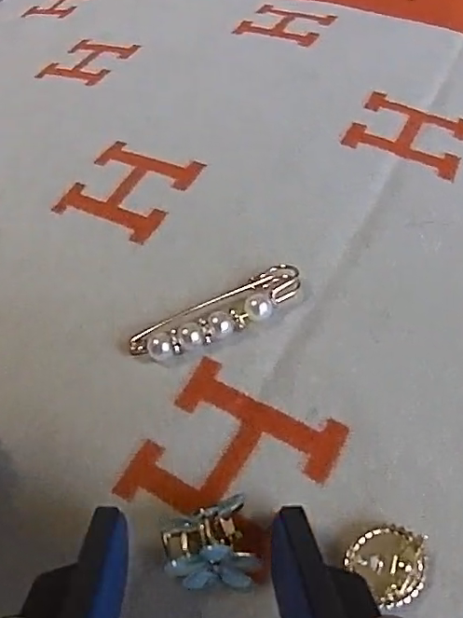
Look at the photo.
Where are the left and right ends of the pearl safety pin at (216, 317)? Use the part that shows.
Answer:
(130, 356) and (302, 278)
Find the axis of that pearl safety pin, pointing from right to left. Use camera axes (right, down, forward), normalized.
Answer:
(-0.89, 0.40, -0.20)
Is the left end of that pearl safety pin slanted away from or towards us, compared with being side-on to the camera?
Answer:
towards
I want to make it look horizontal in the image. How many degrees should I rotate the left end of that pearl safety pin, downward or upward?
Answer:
turn it up by 24 deg
